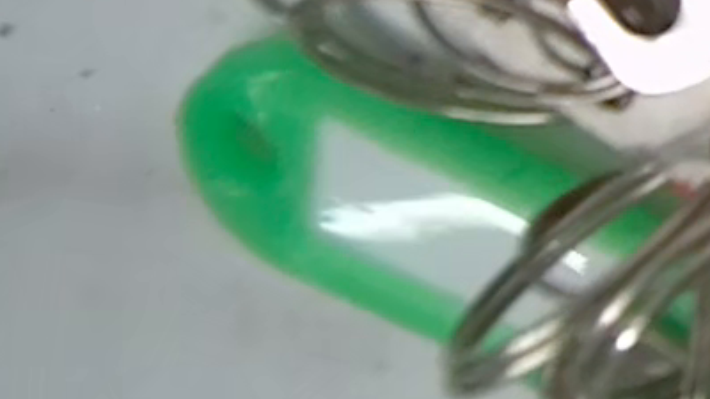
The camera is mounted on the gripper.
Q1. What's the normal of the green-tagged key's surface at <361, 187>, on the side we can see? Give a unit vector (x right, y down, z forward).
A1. [-0.66, 0.45, -0.59]

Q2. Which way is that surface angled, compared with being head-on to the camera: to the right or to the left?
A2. To the left

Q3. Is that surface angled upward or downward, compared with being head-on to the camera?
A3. Downward

